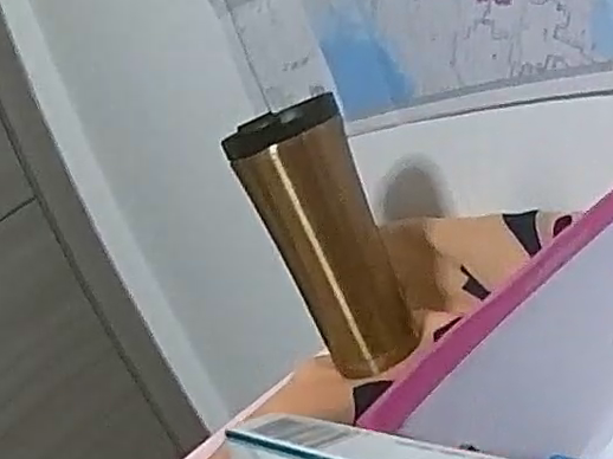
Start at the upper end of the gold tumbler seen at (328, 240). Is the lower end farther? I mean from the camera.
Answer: Yes.
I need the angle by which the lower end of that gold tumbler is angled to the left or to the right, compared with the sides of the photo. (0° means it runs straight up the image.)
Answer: 25° right.
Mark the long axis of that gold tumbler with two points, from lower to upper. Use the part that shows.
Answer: (390, 369) and (269, 111)
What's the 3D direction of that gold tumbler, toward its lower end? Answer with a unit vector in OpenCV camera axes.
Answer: x=0.42, y=0.87, z=0.27
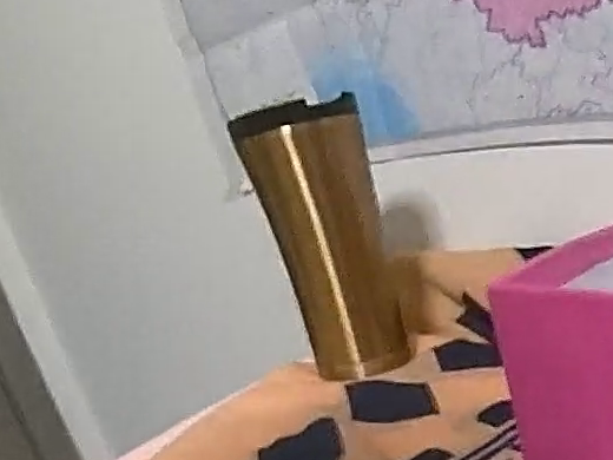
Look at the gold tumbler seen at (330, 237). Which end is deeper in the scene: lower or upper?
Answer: Lower.
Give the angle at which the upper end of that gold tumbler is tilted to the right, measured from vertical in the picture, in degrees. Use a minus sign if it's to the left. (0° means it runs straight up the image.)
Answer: -15
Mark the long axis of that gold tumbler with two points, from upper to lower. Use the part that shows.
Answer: (293, 101) and (365, 376)
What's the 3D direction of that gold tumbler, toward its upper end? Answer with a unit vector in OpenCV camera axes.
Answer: x=-0.24, y=-0.96, z=-0.15
